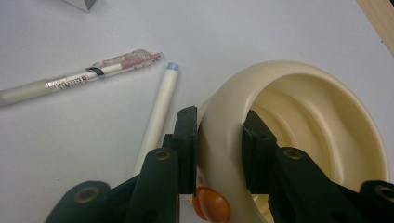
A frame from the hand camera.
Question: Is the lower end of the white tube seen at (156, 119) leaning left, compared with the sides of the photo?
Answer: yes

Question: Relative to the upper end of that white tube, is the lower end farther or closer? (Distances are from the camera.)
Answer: closer

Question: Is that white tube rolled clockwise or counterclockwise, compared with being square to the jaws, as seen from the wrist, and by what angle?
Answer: 18° clockwise

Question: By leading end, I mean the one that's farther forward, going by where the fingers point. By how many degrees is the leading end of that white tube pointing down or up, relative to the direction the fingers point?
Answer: 59° up

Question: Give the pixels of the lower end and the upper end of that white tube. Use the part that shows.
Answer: (137, 177) and (175, 64)

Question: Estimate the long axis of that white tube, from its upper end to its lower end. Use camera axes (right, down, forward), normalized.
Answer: (-0.27, 0.93, -0.24)

